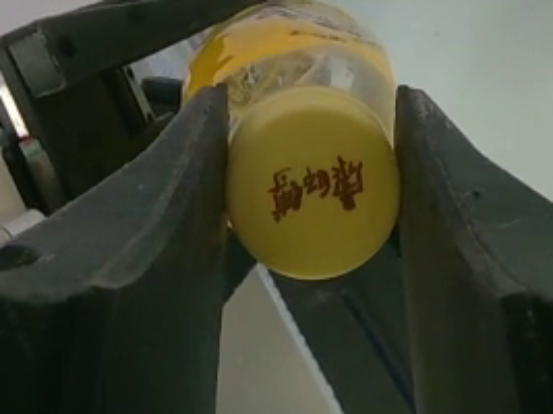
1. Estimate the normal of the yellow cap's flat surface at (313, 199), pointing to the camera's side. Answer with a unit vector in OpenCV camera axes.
(0.00, 0.21, -0.98)
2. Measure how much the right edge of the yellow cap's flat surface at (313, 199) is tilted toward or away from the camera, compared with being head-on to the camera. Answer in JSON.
{"direction": "away", "degrees": 3}
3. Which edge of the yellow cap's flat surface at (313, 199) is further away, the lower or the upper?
Lower
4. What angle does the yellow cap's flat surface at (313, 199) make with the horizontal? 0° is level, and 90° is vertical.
54°
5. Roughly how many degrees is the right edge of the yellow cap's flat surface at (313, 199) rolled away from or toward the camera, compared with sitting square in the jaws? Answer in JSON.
{"direction": "away", "degrees": 4}
